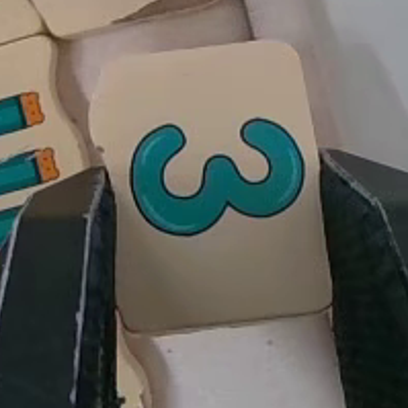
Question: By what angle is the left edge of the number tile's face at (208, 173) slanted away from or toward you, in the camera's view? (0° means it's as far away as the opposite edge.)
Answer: away by 2 deg

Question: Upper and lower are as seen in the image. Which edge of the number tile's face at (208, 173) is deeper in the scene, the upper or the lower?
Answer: upper

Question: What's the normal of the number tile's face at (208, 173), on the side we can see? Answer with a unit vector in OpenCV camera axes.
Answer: x=-0.04, y=-0.24, z=-0.97

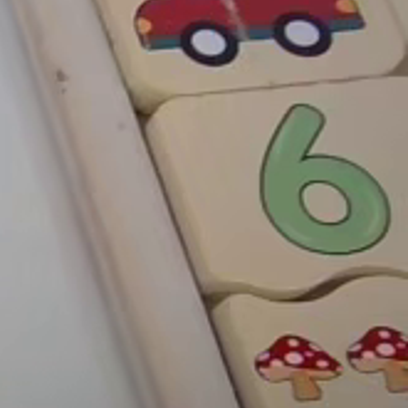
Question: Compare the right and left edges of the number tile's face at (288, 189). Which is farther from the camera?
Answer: right

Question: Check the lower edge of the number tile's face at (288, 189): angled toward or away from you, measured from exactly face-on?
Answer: toward

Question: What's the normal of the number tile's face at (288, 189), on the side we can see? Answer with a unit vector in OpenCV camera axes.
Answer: x=0.45, y=-0.51, z=-0.74

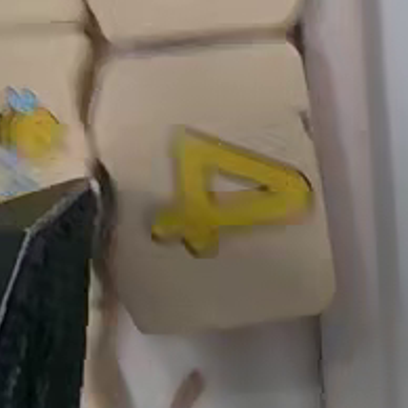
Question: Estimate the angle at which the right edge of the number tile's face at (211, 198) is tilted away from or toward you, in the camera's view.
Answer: toward by 1 deg

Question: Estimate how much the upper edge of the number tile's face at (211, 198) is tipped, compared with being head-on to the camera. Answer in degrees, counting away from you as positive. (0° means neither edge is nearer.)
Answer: -3

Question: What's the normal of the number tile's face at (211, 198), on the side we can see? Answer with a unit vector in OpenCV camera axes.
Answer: x=-0.02, y=0.05, z=-1.00

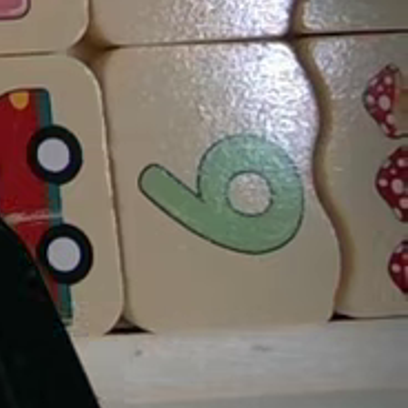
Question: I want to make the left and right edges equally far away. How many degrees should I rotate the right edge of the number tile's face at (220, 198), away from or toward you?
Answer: turn it toward me by 32 deg

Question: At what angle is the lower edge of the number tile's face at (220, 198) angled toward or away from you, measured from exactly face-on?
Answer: away by 3 deg

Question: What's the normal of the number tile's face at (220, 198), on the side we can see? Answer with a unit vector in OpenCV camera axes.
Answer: x=0.52, y=0.05, z=-0.85

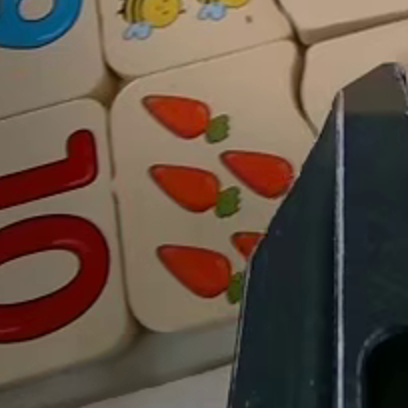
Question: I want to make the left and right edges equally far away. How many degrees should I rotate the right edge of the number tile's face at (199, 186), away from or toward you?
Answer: turn it away from me by 15 deg

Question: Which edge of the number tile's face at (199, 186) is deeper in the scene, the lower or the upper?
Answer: upper

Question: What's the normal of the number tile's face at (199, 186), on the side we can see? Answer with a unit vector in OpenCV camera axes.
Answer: x=-0.25, y=-0.26, z=-0.93

